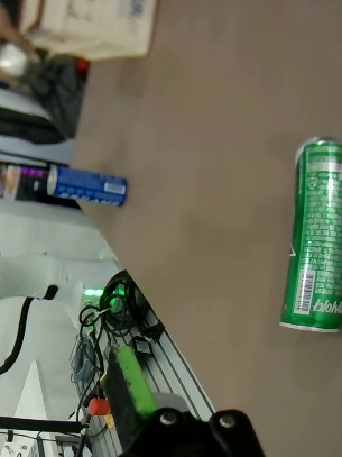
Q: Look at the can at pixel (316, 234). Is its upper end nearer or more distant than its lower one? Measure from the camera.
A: More distant
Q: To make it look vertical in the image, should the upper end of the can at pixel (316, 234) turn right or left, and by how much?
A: Turn it left by 2 degrees
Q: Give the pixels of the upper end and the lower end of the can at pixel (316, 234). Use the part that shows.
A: (314, 138) and (307, 330)
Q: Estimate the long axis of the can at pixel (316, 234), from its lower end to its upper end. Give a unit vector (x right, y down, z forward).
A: (0.09, -0.98, 0.16)
